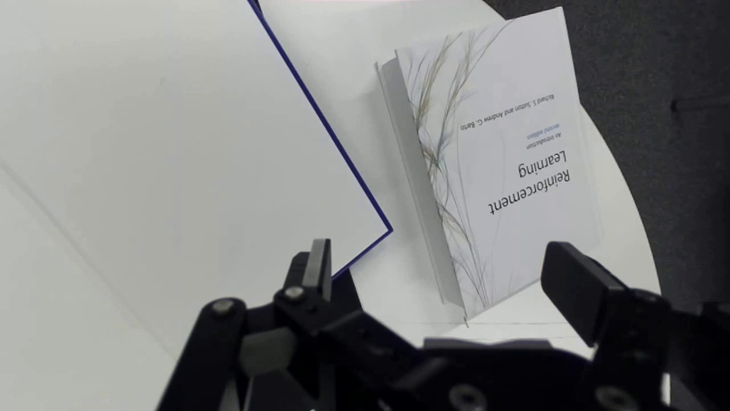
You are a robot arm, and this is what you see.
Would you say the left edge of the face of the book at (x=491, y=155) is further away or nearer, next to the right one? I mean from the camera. Nearer
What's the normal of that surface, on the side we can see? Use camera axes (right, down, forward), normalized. [0.40, 0.09, -0.91]
